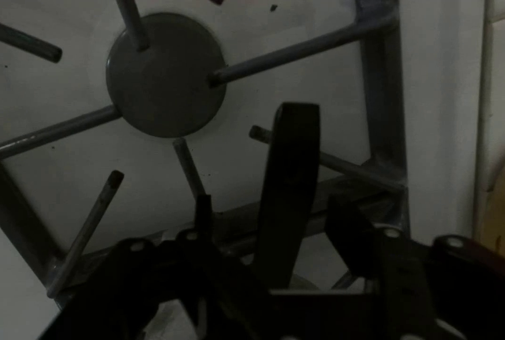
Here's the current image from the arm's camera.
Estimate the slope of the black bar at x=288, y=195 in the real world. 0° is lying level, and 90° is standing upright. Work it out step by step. Ends: upper x=306, y=102; lower x=271, y=288
Axis, lower to upper (right, down, forward): [0.11, -0.88, -0.45]
Up: [0.19, 0.42, -0.89]
Result: 3 degrees.
